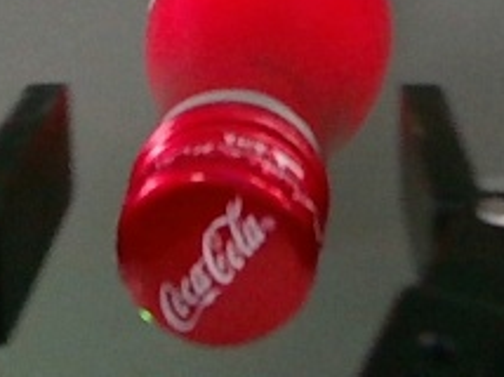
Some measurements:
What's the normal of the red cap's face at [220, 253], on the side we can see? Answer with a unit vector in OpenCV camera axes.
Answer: [-0.01, 0.46, -0.89]
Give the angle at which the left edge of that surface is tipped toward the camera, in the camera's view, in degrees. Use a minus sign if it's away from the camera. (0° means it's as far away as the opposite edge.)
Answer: -3
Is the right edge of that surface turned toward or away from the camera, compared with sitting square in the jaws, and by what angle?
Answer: Away by 1 degree.
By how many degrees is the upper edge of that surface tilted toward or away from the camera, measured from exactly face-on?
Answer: Toward by 31 degrees.
